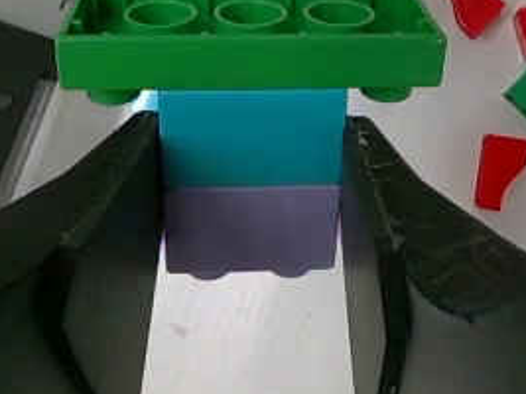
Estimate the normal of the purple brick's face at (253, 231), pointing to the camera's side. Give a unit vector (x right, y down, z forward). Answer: [0.02, 0.57, -0.82]
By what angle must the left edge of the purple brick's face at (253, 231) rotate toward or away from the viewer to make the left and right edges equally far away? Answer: turn it away from the viewer by 1 deg
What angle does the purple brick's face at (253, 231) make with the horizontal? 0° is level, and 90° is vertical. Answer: 33 deg
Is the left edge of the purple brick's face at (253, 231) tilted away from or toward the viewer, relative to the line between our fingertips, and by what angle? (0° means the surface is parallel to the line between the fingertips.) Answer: toward by 3 deg
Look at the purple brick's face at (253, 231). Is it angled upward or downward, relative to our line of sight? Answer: down
